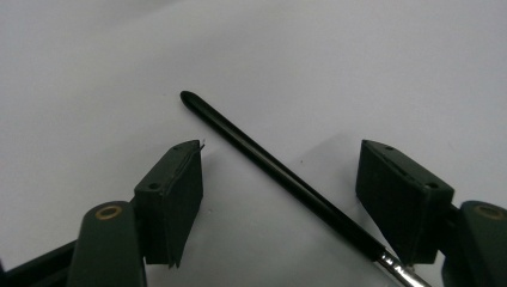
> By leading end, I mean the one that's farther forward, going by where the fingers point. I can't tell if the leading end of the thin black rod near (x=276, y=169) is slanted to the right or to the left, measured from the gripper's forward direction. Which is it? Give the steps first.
Ends: left (x=182, y=92); right (x=382, y=257)
Axis, right to left (right, down, forward): [-0.76, -0.62, 0.20]
Fingers: [0.00, -0.30, 0.95]
Result: left
